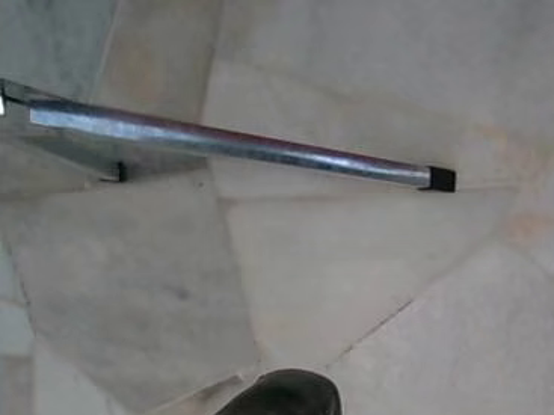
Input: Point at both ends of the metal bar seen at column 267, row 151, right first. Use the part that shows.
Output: column 455, row 181 and column 30, row 112
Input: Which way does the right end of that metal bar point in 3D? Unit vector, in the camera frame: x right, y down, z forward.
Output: (0.89, 0.05, 0.46)
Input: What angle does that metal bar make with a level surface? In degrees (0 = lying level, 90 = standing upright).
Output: 57°
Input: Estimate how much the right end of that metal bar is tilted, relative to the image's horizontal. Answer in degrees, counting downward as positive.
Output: 9
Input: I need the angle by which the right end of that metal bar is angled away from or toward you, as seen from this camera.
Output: 29° away
